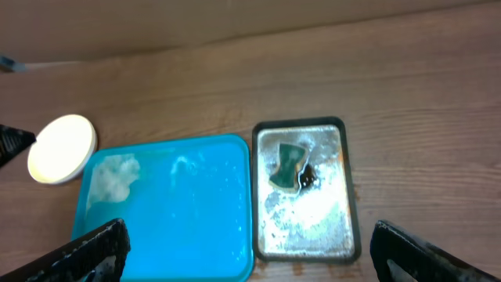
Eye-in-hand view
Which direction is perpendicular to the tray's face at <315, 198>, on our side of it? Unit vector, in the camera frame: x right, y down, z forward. x=-0.20, y=-0.35, z=-0.92
